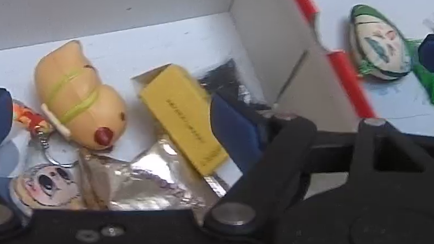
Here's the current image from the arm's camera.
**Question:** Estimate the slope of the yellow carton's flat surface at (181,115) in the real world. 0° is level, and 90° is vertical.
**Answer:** 31 degrees

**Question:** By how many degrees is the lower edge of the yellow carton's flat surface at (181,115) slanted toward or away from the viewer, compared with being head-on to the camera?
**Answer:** toward the viewer by 4 degrees

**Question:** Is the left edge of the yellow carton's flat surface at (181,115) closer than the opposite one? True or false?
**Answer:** false

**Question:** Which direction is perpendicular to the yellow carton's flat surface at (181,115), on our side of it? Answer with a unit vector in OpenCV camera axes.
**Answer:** [-0.19, -0.05, -0.98]

